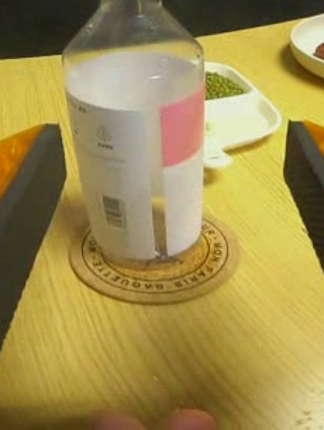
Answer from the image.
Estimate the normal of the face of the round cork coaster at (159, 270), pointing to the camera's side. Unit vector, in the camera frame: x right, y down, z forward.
(0.06, -0.66, -0.75)

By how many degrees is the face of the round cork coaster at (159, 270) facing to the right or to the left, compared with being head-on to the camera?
Right by 4 degrees.

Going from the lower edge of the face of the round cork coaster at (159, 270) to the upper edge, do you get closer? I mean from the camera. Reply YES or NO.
NO

